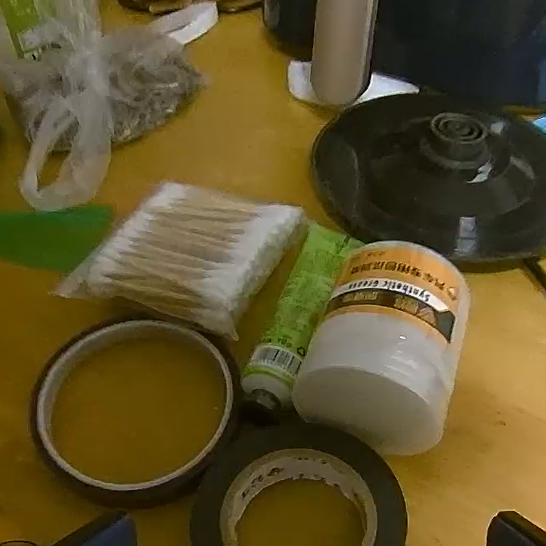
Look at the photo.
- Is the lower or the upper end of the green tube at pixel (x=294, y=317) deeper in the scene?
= upper
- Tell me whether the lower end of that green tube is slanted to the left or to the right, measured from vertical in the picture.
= left
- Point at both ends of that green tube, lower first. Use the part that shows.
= (x=258, y=405) and (x=331, y=229)
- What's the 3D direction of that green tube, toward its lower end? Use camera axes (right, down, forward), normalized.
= [-0.30, 0.62, -0.73]
